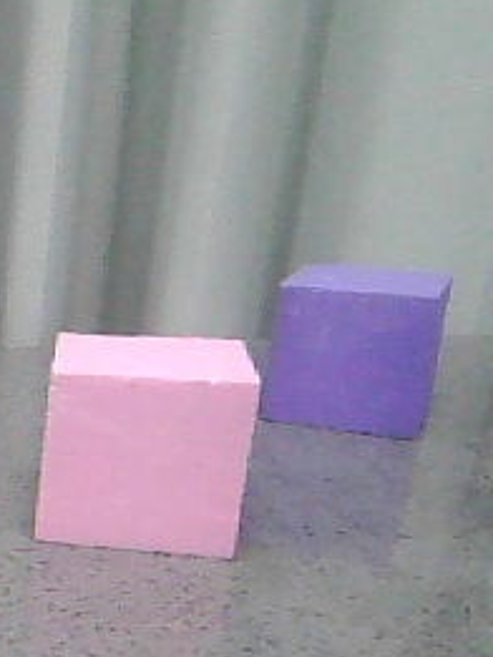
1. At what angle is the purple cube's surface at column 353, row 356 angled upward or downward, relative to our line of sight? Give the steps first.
Normal (right, down, forward): x=-0.22, y=0.19, z=-0.96
Result: 12° down.
